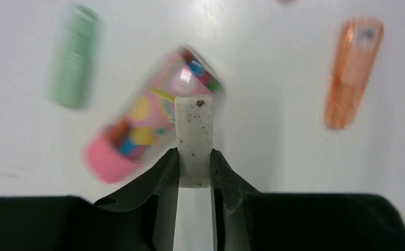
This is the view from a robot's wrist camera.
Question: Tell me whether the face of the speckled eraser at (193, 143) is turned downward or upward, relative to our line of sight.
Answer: down

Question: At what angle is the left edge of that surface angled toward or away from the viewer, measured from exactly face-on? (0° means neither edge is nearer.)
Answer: 2° toward

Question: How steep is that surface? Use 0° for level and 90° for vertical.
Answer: 13°

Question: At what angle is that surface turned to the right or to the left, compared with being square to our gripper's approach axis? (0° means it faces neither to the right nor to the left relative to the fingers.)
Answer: 5° right

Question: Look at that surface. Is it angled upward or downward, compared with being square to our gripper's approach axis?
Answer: up

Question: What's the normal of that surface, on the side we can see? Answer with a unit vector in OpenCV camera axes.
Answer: [0.07, 0.39, -0.92]

